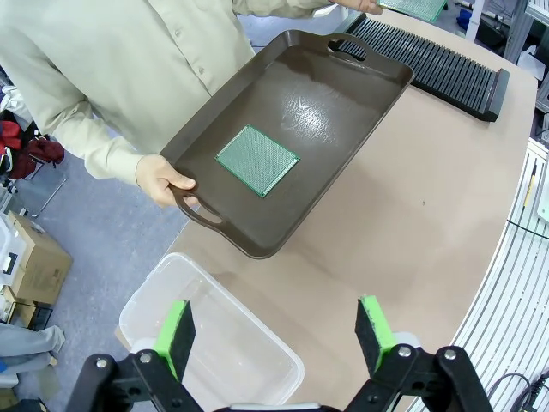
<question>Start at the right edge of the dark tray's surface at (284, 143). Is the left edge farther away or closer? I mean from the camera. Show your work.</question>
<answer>Normal (right, down, forward): [-0.28, -0.34, -0.90]
Result: farther away</answer>
